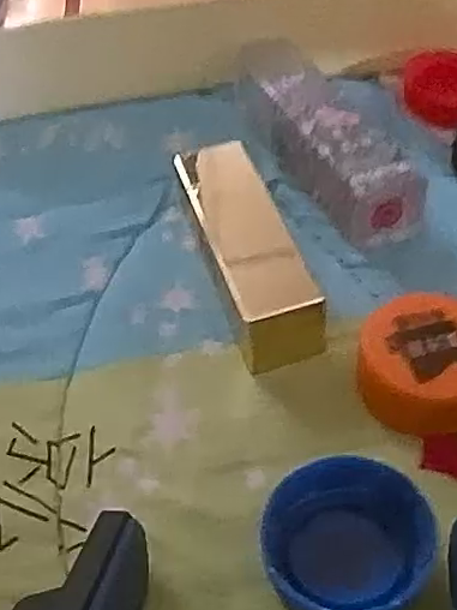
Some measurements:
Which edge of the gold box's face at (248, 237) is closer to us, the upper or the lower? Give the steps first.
Normal (right, down, forward): x=-0.13, y=-0.63, z=-0.77
Result: lower
